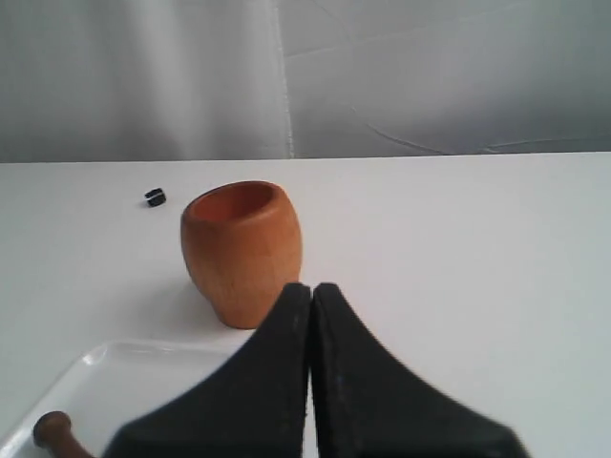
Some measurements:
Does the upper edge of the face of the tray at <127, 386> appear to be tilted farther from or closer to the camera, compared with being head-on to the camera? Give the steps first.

Normal (right, down, forward): x=-0.14, y=-0.85, z=-0.50
Result: farther from the camera

